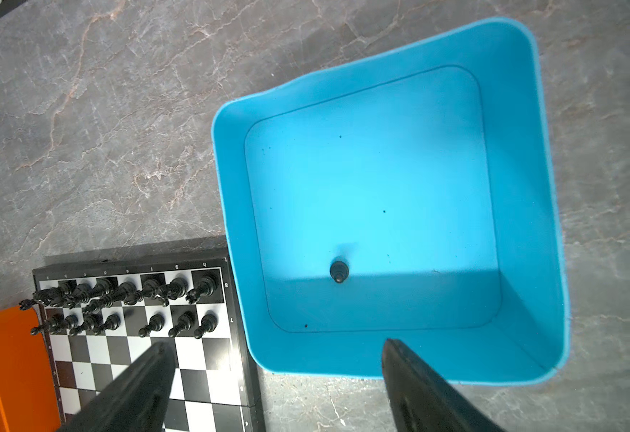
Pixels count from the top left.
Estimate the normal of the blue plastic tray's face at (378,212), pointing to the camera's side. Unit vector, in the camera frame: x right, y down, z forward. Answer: [-0.12, 0.09, -0.99]
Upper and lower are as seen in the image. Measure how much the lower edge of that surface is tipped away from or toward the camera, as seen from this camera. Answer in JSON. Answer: {"direction": "away", "degrees": 5}
